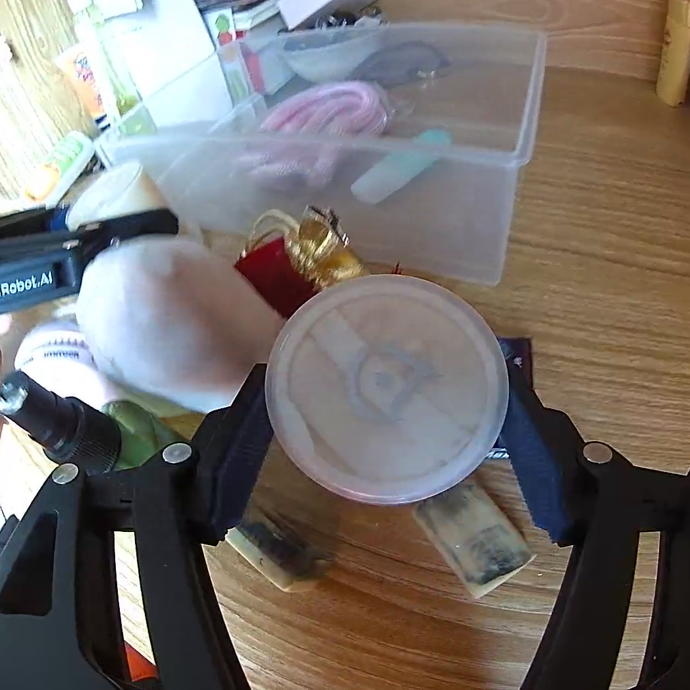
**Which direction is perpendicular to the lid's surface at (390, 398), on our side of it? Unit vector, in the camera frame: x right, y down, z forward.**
x=-0.12, y=-0.25, z=-0.96

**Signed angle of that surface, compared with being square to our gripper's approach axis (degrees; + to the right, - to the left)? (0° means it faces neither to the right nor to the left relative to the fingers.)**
-2

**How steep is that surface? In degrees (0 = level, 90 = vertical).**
18 degrees

